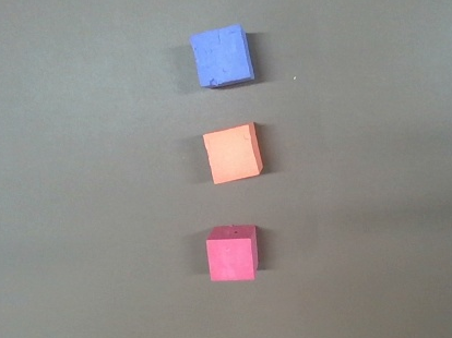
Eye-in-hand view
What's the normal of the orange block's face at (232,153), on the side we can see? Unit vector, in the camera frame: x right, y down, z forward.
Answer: (-0.14, 0.14, -0.98)
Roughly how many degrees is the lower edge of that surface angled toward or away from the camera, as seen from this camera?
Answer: away by 6°
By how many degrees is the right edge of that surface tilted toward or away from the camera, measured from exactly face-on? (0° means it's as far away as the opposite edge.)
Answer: toward by 7°
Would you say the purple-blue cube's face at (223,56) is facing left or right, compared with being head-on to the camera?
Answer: left
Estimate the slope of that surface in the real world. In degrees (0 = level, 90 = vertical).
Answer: 0°
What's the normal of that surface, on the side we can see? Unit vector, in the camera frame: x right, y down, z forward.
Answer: (-0.15, 0.15, -0.98)
